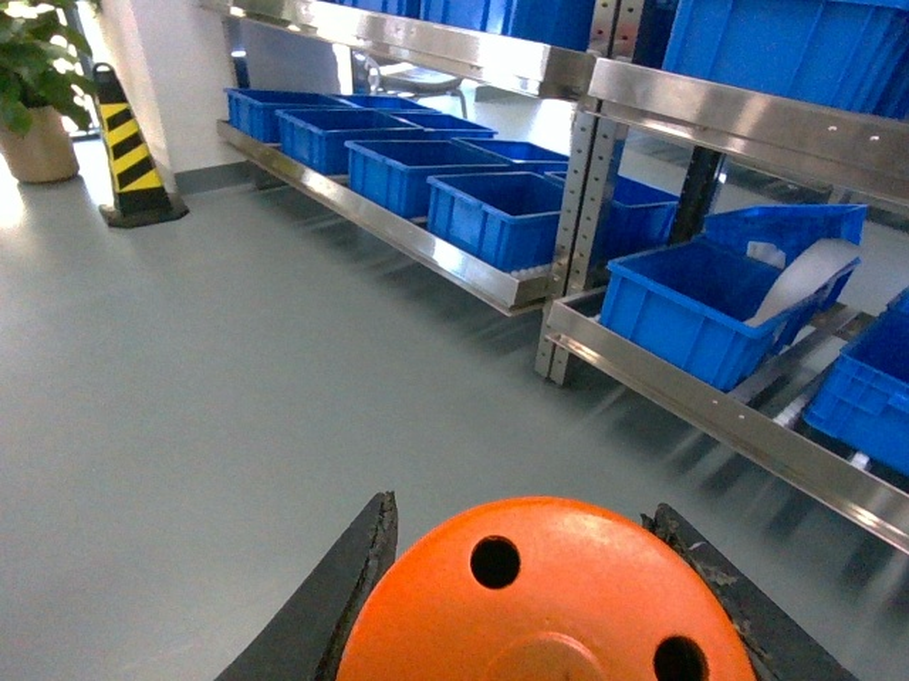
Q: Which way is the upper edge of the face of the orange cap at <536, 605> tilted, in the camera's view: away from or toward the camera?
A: away
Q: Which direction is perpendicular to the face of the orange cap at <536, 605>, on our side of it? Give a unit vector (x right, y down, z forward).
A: x=-0.05, y=-0.63, z=-0.78
